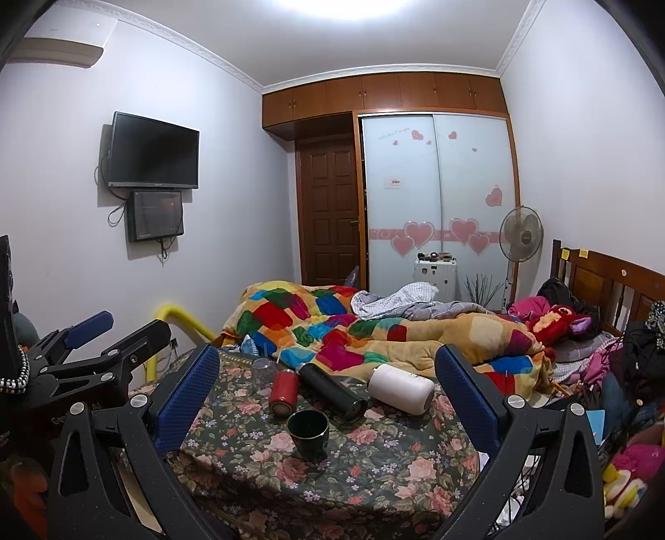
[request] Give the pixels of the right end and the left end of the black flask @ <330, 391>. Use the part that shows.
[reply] <361, 417> and <300, 364>
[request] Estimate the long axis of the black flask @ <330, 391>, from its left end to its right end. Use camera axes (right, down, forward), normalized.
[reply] [0.59, 0.19, -0.79]
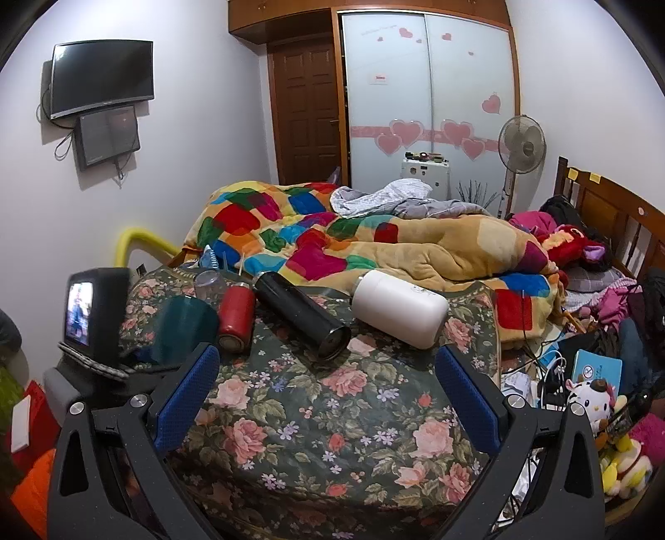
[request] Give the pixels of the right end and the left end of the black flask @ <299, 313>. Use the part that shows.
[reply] <342, 351> and <256, 274>
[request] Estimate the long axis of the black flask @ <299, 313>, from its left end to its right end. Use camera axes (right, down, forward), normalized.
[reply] [0.66, 0.41, -0.63]
